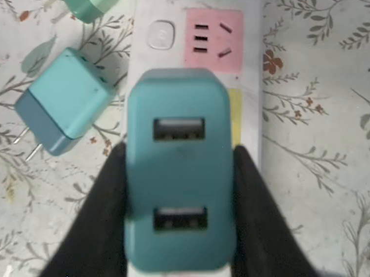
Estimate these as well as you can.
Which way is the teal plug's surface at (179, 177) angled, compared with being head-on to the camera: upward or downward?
down
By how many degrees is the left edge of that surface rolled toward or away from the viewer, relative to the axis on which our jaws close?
0°
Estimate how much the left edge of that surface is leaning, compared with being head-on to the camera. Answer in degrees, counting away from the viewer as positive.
-1
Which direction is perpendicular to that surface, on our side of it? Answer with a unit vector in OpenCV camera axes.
x=0.02, y=0.23, z=-0.97
